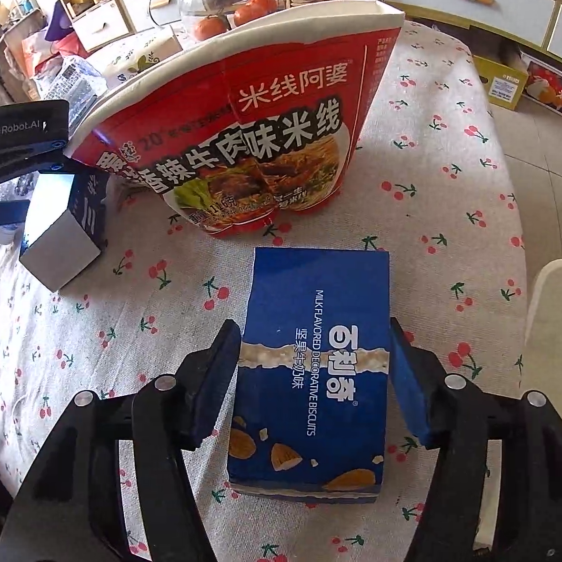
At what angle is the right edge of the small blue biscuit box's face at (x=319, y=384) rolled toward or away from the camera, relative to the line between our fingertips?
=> 4 deg toward.
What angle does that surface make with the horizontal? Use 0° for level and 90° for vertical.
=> 7 deg.
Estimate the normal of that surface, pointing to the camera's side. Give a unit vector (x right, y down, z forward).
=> x=-0.16, y=-0.45, z=-0.88
